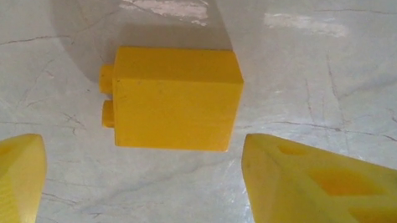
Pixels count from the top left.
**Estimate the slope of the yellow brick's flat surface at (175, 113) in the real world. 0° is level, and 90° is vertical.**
2°

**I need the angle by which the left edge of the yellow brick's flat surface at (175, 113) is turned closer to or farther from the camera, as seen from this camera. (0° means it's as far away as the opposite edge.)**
2° closer

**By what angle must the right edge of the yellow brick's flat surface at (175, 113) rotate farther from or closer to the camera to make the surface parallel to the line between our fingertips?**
Turn it 3° farther from the camera

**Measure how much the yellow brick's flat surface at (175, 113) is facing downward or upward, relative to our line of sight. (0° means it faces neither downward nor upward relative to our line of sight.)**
45° down

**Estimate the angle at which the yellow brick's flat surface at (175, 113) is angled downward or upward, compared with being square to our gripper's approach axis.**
4° down

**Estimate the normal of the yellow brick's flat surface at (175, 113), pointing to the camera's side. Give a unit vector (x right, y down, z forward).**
x=0.08, y=0.70, z=-0.71

